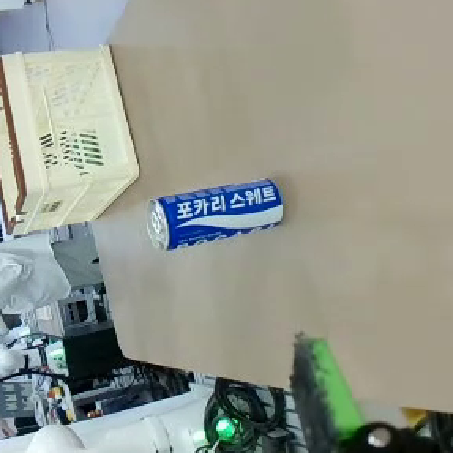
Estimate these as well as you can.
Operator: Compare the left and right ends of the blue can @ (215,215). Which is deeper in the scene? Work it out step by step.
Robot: Ends: right (282,201); left (147,228)
Axis, left to right (right, down, forward): x=0.92, y=-0.20, z=0.34
Result: the right end
